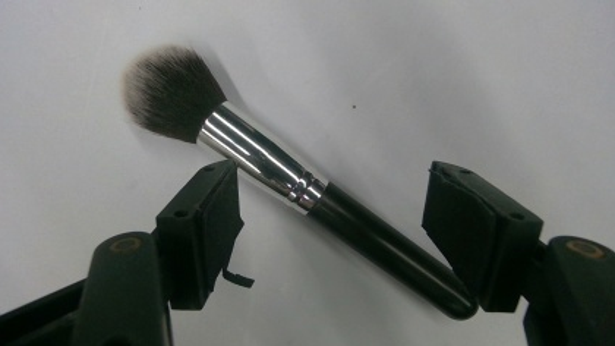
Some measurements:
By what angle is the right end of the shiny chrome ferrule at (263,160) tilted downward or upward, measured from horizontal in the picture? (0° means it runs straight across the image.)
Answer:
38 deg down
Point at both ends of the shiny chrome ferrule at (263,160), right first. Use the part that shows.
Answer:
(317,201) and (207,116)
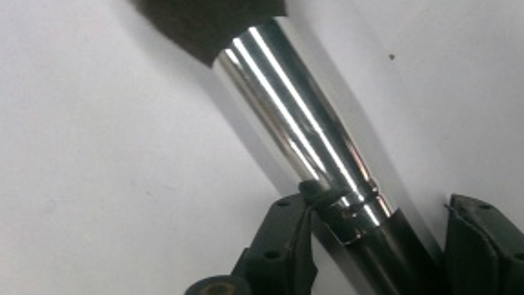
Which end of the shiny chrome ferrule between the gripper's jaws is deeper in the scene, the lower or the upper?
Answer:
upper
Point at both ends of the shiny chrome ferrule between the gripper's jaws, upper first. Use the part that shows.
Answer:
(243,32) and (369,232)
